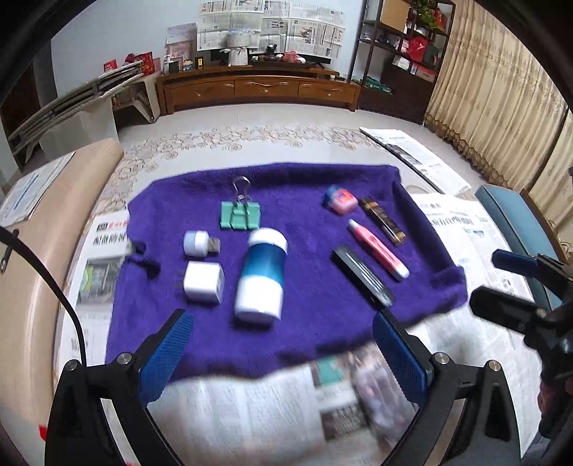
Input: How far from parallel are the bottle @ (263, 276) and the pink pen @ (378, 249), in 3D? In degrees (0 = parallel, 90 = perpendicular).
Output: 40 deg.
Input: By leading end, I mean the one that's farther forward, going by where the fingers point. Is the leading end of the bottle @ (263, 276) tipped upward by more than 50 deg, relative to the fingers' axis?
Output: No.
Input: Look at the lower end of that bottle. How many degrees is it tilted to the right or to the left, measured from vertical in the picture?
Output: Left by 7 deg.
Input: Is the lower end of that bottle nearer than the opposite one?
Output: Yes.
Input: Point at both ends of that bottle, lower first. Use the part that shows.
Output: (257, 323) and (269, 228)
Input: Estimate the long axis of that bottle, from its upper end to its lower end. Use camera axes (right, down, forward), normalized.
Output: x=-0.05, y=0.77, z=-0.63
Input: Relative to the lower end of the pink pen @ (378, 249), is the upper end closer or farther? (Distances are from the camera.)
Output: Farther.
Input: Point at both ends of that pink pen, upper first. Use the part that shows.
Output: (348, 220) and (406, 278)
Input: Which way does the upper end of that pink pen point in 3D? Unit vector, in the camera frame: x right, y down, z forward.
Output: x=-0.59, y=-0.66, z=0.46
